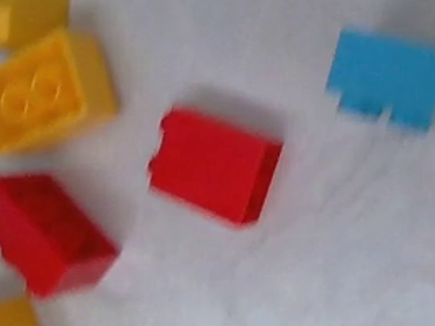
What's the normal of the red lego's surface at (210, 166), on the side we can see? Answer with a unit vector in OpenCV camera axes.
(-0.46, 0.03, -0.89)
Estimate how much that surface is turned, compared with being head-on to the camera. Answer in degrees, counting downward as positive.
2
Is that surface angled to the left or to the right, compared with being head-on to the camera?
To the left
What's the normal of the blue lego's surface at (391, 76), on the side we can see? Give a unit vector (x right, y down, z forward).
(-0.46, 0.02, -0.89)
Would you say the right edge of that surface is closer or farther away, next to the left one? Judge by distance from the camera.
Closer
